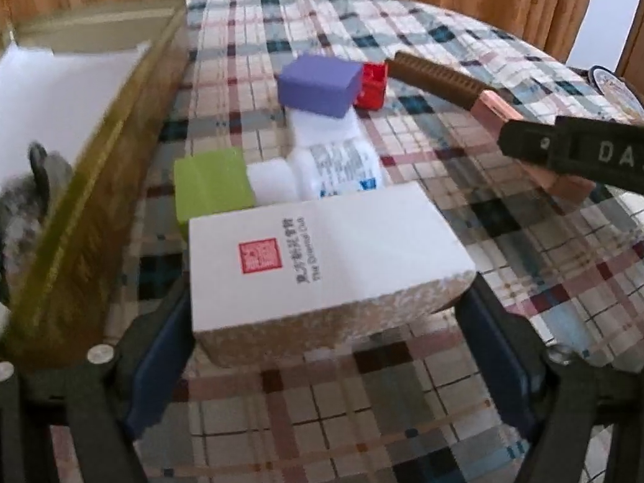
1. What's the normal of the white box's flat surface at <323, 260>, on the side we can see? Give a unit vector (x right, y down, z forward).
[0.02, -0.61, -0.79]
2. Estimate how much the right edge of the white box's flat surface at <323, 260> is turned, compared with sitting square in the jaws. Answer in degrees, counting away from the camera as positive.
1
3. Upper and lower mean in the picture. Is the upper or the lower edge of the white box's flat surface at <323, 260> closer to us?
The lower edge.
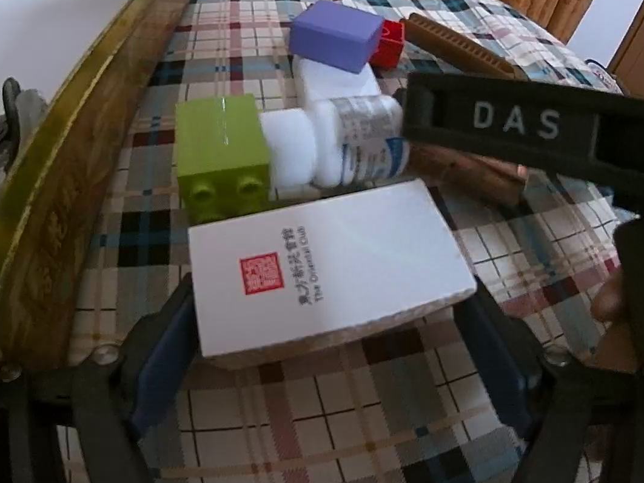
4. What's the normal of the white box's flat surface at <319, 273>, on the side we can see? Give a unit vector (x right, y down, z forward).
[0.01, -0.50, -0.86]
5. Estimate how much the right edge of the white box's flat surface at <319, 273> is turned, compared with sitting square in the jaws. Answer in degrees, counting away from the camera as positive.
1
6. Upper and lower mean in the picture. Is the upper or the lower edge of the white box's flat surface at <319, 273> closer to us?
The lower edge.
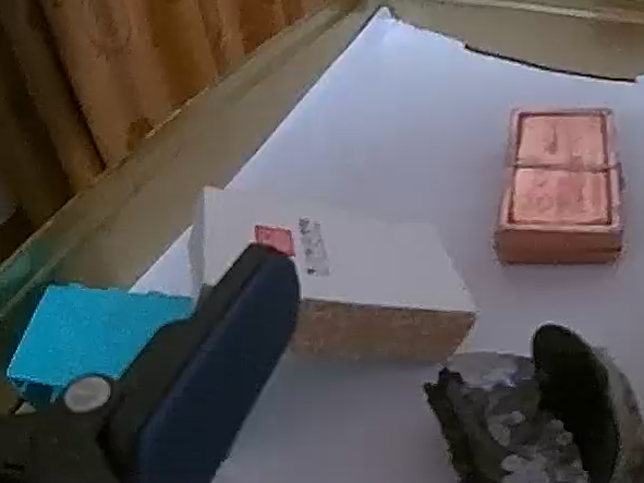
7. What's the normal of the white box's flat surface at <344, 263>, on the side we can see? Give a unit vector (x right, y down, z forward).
[0.26, -0.73, -0.63]
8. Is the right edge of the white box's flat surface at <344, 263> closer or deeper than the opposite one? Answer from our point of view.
Deeper.
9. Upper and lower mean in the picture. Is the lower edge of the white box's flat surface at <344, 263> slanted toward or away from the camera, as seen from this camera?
Toward the camera.
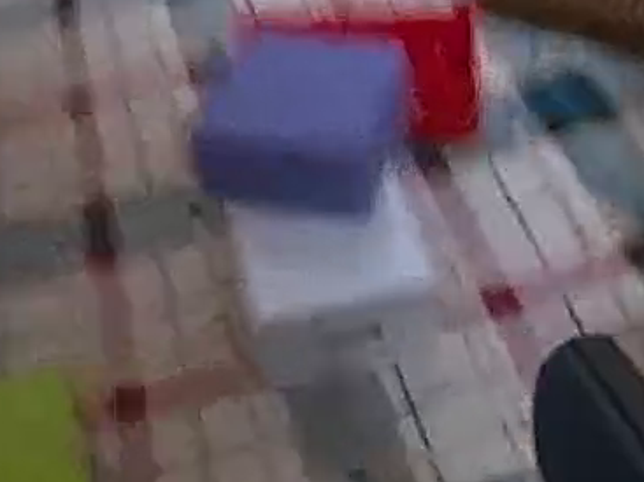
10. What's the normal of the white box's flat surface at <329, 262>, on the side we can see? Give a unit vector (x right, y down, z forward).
[-0.11, -0.65, -0.75]
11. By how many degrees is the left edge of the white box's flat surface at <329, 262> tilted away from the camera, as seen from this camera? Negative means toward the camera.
8
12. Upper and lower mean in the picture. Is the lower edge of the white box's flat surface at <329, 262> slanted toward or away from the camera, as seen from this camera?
Toward the camera.
